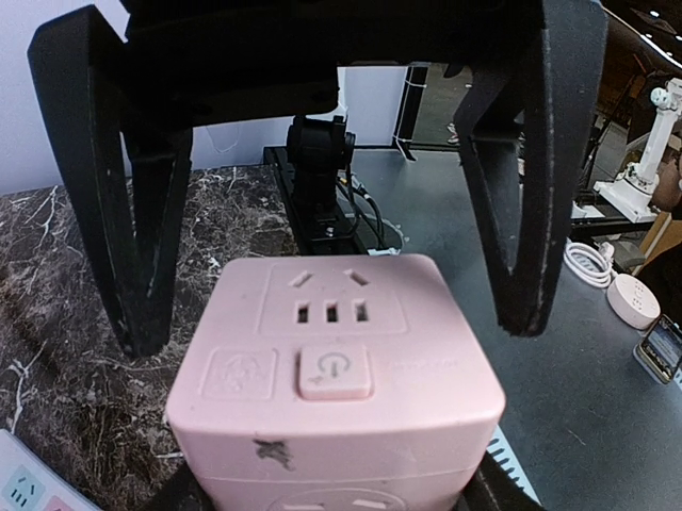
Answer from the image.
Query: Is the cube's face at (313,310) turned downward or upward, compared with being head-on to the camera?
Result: Upward.
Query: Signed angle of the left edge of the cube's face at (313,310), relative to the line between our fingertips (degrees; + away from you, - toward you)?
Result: -1
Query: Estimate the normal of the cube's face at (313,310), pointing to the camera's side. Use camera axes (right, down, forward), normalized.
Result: (0.01, -0.87, -0.50)
